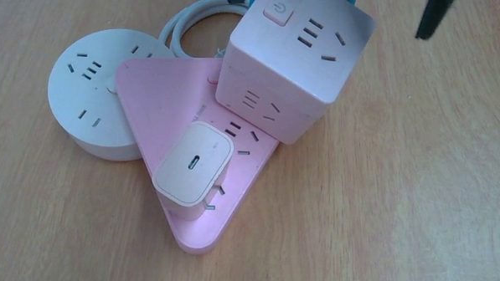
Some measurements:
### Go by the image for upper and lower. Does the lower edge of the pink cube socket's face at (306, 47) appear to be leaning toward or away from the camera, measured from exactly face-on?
Toward the camera

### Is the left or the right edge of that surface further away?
The right edge

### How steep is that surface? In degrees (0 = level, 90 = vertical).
25°

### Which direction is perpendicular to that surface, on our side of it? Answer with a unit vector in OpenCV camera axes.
x=0.21, y=-0.34, z=-0.92

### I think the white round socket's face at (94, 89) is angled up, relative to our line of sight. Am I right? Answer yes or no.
Yes

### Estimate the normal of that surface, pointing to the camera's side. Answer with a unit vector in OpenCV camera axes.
x=0.07, y=-0.45, z=-0.89

